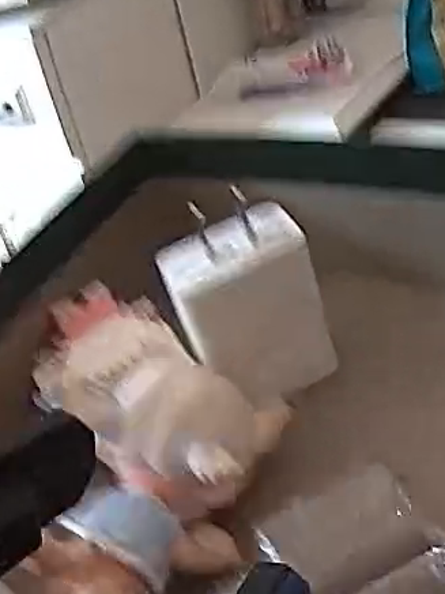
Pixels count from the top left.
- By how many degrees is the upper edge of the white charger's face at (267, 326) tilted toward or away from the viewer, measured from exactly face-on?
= Toward by 29°
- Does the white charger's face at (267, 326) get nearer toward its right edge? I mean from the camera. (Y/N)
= N
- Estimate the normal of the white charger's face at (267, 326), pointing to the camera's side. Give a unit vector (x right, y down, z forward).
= x=0.32, y=0.42, z=-0.85
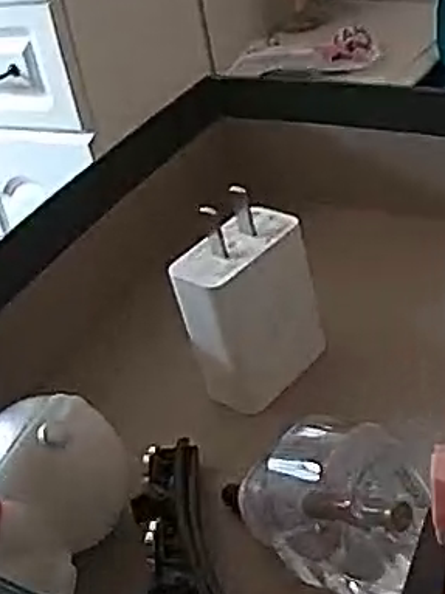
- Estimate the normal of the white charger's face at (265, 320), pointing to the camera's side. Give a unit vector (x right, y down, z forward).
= x=0.63, y=0.27, z=-0.73
